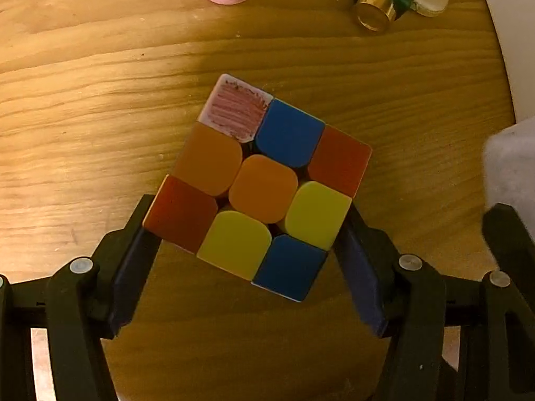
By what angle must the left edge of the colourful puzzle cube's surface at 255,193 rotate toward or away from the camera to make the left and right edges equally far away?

Turn it away from the camera by 6°.

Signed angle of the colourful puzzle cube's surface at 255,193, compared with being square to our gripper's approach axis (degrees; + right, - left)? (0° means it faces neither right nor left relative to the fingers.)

3

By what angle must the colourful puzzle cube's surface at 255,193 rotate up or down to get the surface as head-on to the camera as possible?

Turn it up by 2°.

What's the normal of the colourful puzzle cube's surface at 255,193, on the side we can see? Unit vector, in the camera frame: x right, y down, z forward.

[0.14, 0.05, -0.99]

